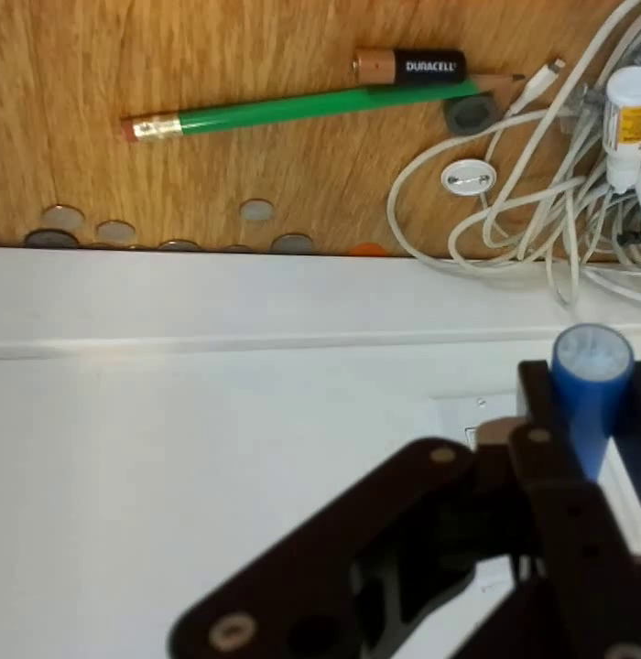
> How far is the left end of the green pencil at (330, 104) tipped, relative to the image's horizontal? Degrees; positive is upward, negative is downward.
-7
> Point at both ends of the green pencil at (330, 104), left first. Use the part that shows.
(121, 130) and (523, 80)
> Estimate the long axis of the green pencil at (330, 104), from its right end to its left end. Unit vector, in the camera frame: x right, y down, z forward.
x=-0.98, y=0.18, z=0.04
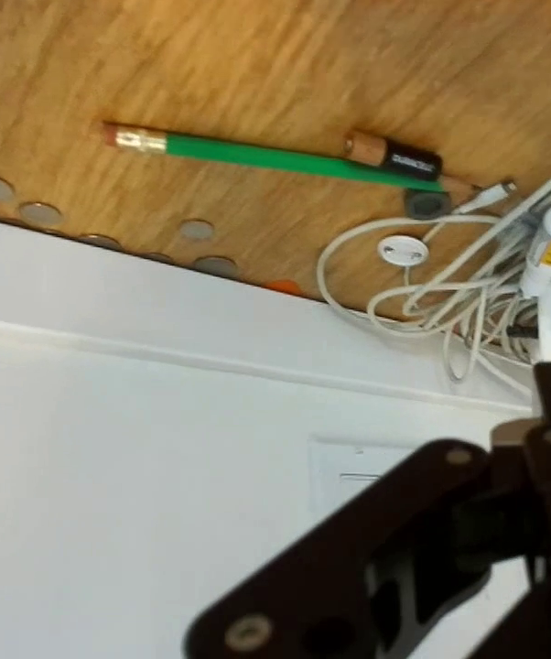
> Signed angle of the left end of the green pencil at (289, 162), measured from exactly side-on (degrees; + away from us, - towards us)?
-8
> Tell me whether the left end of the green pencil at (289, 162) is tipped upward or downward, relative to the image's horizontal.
Up.
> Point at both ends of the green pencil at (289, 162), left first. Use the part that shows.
(103, 132) and (450, 187)
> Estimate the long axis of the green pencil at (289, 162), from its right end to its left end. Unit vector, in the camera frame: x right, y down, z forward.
x=-0.99, y=-0.06, z=-0.14
